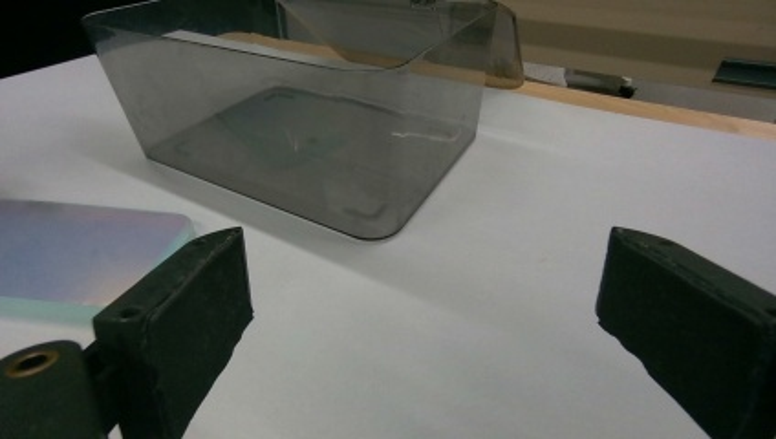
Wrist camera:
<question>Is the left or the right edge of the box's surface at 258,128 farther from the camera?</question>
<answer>The left edge.</answer>
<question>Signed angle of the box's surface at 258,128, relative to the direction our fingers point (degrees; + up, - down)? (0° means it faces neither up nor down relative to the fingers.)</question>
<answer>-24</answer>
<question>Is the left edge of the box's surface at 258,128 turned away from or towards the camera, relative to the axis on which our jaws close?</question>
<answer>Away from the camera.</answer>
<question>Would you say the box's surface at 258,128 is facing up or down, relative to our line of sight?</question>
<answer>Down.</answer>
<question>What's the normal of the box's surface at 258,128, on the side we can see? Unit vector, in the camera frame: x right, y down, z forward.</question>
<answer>(-0.48, 0.58, -0.66)</answer>
